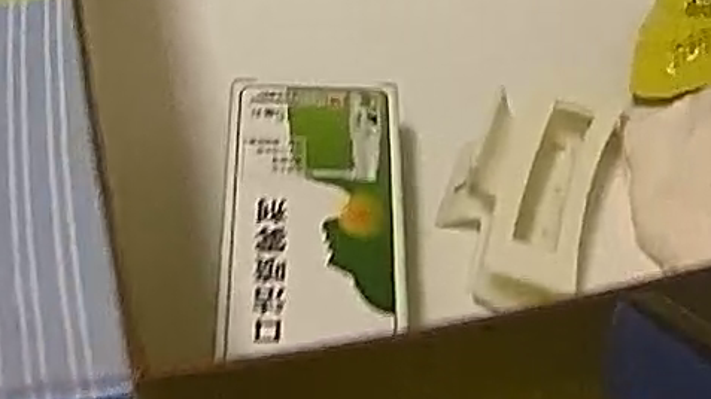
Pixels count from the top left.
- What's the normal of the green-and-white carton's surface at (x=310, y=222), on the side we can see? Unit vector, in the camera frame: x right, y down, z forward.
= (0.08, -0.54, -0.84)
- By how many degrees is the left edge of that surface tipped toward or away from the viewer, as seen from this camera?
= Toward by 3 degrees
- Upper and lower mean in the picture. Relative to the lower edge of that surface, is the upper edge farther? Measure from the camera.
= Yes
